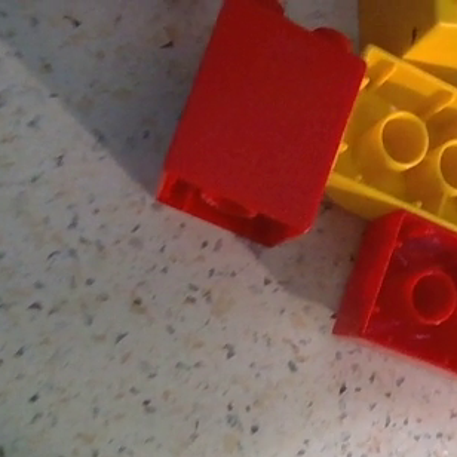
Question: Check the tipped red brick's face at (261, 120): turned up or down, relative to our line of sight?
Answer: Up.

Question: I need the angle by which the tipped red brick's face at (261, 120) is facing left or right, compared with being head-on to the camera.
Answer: Right by 13 degrees.

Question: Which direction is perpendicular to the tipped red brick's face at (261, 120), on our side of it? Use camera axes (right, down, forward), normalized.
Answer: x=0.16, y=-0.14, z=-0.98

